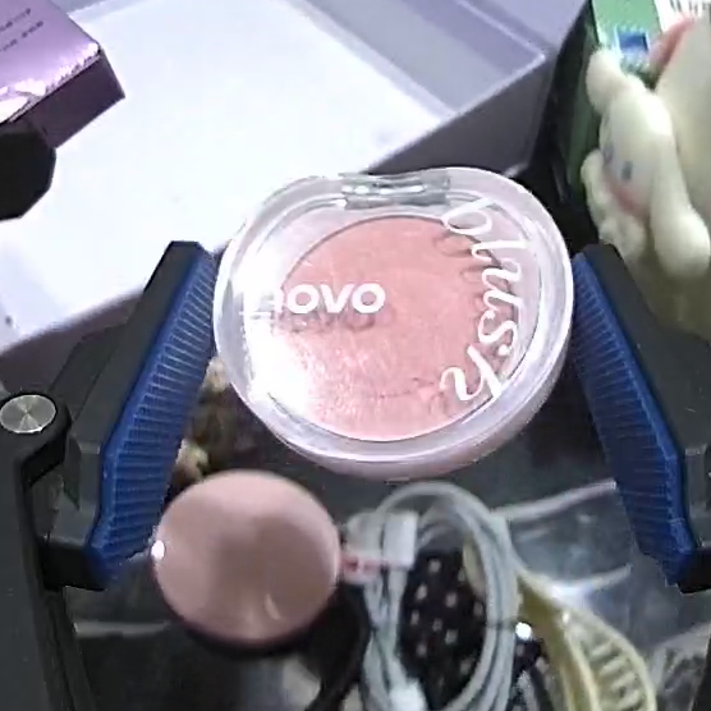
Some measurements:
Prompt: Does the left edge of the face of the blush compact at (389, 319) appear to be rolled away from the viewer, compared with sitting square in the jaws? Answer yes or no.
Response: Yes

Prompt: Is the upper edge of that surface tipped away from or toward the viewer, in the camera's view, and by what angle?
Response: 23° away from the viewer

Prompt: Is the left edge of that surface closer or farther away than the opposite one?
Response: Farther away

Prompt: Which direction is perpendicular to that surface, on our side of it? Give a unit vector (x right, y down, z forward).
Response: x=-0.18, y=-0.35, z=-0.92

